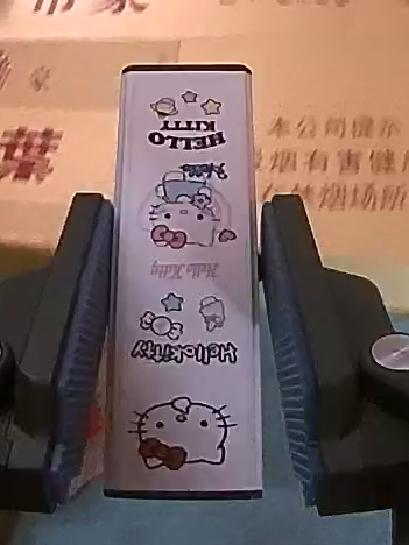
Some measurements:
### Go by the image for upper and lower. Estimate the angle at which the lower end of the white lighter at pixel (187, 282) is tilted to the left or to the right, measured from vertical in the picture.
0 degrees.

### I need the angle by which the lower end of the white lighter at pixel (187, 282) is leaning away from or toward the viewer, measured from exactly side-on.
Toward by 14 degrees.

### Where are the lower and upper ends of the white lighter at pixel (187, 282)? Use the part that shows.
(187, 497) and (187, 65)

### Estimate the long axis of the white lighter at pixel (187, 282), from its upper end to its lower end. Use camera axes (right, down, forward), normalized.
(0.01, 0.97, -0.24)

